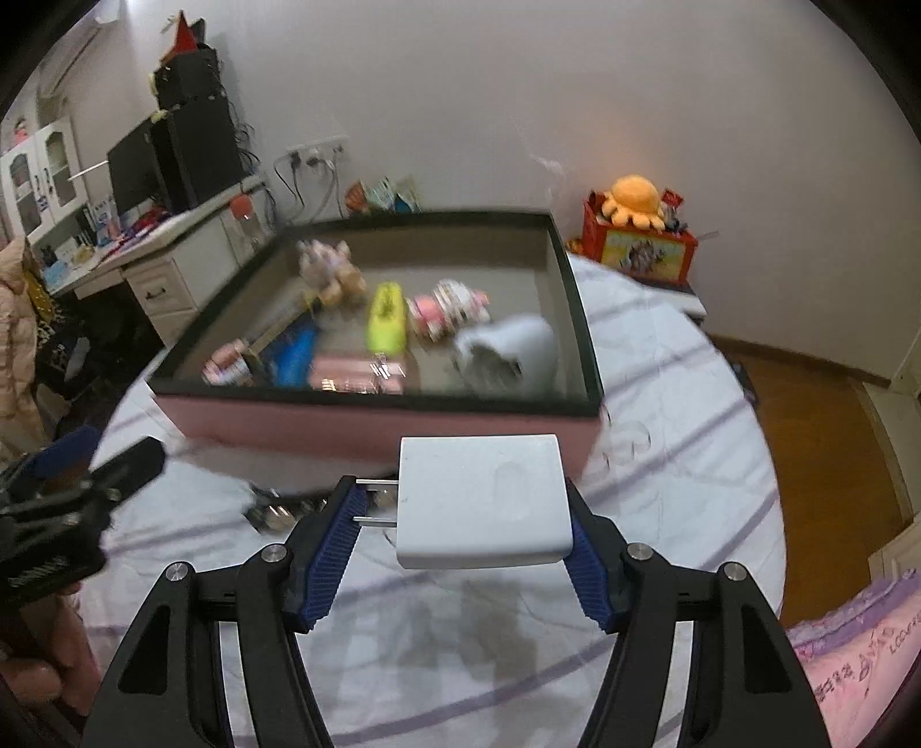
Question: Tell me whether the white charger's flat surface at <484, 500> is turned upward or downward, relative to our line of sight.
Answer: up

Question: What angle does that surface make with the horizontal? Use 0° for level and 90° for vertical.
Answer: 6 degrees

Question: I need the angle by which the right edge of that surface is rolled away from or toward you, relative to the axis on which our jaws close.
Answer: 2 degrees toward

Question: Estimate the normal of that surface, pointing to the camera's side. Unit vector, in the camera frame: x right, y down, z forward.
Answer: [-0.02, -0.63, -0.77]

